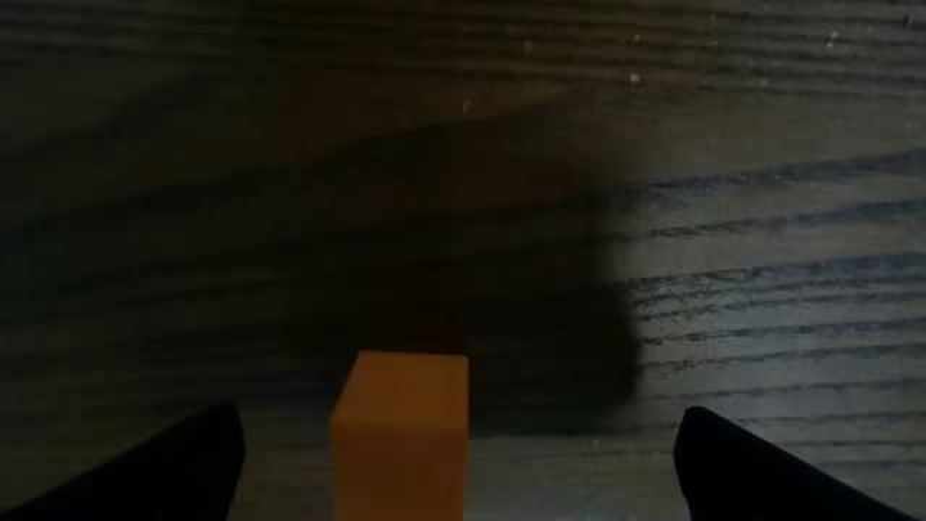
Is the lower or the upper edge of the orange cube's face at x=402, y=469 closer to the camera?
upper
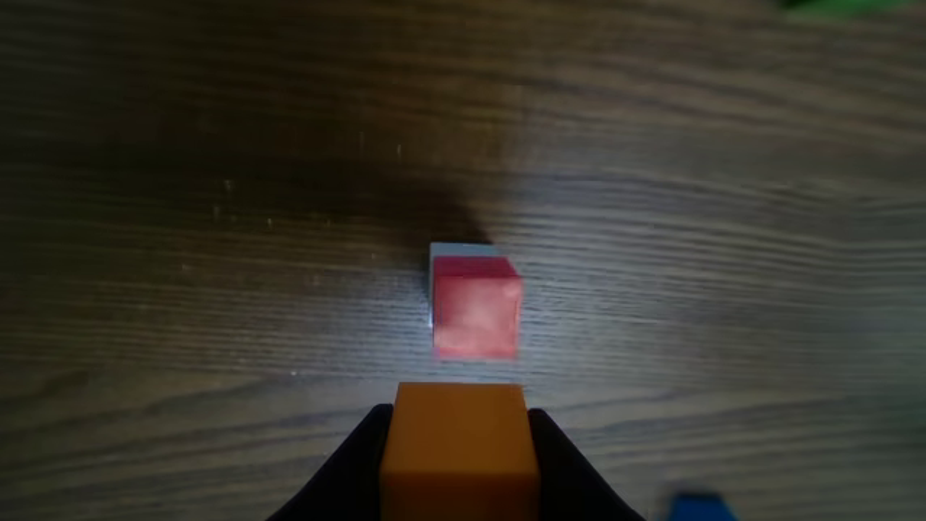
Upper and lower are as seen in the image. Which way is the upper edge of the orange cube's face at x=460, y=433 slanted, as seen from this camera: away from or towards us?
away
